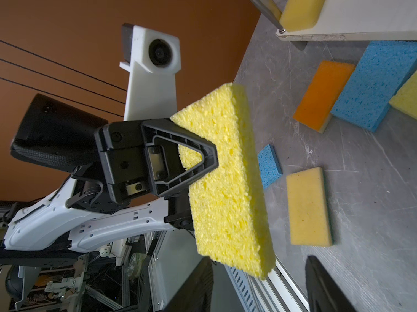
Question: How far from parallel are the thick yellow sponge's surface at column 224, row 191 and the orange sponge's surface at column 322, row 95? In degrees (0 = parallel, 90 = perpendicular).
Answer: 24°

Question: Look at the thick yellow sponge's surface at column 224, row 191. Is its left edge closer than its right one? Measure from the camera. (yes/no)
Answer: no

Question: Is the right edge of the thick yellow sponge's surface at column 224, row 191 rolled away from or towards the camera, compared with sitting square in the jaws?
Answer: towards the camera

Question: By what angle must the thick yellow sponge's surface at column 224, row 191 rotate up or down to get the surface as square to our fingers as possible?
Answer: turn it down by 13°

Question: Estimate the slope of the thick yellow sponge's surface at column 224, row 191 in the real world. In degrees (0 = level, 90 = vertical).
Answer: 25°

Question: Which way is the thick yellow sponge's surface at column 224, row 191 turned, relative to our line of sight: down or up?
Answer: down

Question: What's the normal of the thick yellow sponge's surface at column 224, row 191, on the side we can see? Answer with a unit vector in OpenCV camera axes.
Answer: (-0.79, 0.18, -0.58)

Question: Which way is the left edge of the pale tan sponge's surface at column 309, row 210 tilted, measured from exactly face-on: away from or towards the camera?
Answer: away from the camera

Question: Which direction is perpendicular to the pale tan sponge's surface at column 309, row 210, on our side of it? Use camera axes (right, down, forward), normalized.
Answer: (-0.85, -0.24, -0.47)

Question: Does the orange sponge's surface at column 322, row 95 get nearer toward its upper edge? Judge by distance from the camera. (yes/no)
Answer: no

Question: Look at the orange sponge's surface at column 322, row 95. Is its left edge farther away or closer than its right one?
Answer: farther away

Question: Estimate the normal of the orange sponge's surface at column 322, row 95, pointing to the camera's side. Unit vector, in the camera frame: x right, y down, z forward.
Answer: (-0.86, -0.21, -0.46)

